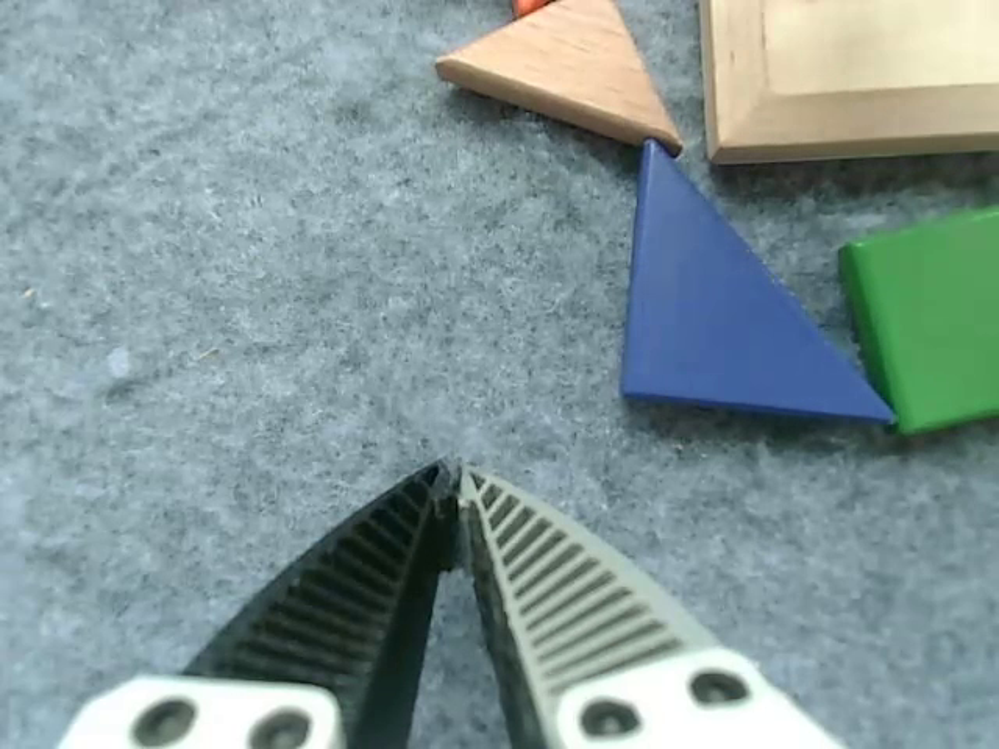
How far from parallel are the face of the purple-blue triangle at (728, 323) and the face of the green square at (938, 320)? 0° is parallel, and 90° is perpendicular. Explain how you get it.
Normal (right, down, forward): (-0.07, -0.09, -0.99)
Other normal: (-0.12, -0.07, -0.99)
Result: 4°
